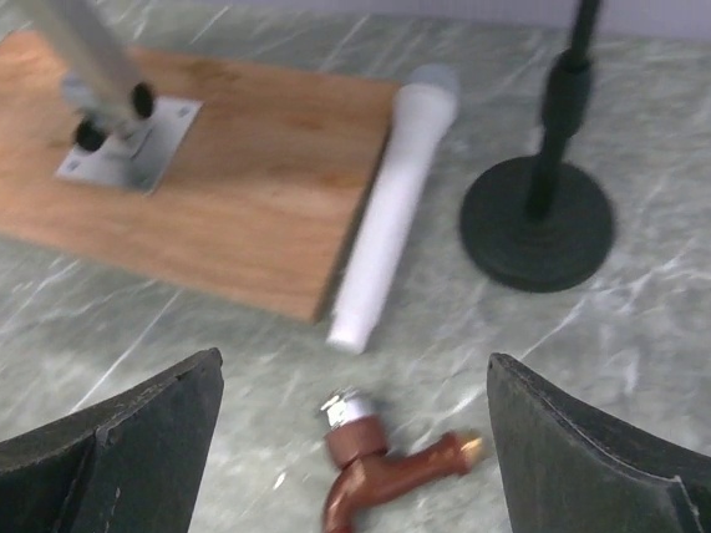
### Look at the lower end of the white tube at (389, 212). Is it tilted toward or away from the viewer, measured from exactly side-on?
Toward

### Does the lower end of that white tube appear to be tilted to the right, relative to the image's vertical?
Nope

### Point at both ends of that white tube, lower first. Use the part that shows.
(346, 350) and (436, 63)

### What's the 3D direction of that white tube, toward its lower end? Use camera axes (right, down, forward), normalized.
[-0.29, 0.89, -0.35]

